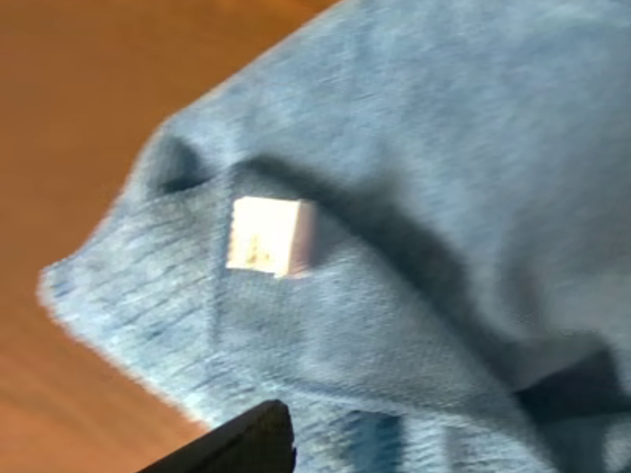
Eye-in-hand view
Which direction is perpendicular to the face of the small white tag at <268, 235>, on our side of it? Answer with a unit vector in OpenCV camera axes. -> (-0.52, -0.16, -0.84)
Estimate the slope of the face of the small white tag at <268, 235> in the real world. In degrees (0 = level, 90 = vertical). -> 11 deg
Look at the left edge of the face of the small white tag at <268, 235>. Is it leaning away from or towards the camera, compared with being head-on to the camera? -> Away
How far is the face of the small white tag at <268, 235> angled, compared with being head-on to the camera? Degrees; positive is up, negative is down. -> 11
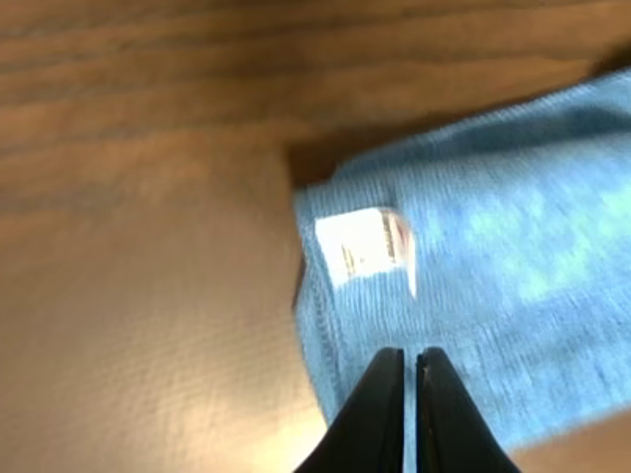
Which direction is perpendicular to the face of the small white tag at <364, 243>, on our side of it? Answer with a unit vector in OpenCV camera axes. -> (0.03, 0.41, -0.91)
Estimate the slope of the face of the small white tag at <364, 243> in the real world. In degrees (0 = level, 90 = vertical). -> 15 deg
